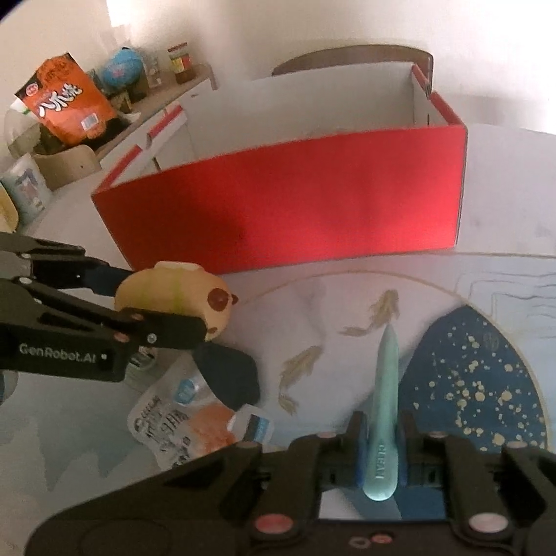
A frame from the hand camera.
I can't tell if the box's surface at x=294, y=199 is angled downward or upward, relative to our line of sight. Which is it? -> Down.
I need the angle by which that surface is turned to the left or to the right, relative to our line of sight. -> Left by 6 degrees.
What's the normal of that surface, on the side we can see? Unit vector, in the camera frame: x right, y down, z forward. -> (-0.09, 0.74, -0.67)
